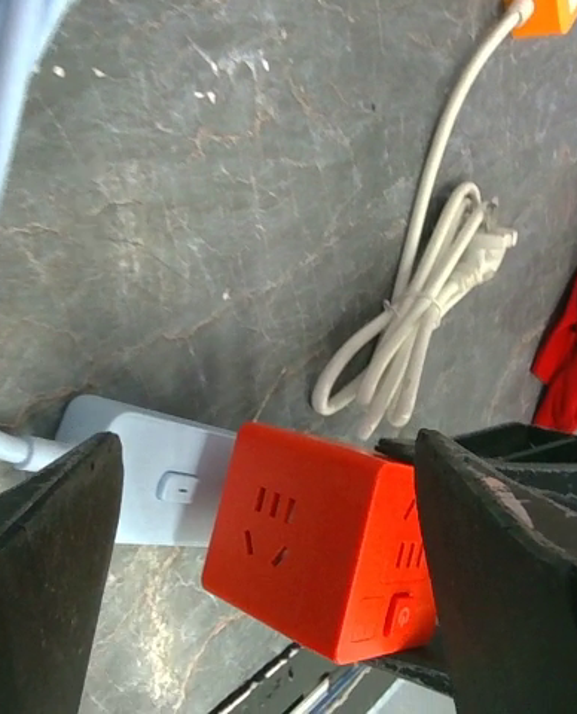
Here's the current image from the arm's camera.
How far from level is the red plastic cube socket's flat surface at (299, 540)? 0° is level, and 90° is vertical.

86 deg

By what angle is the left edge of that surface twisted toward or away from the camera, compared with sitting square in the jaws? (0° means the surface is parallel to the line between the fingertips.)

33 deg away

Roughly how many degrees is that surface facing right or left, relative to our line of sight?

31 deg left

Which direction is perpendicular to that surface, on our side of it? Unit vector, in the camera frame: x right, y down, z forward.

x=-0.52, y=-0.15, z=-0.84

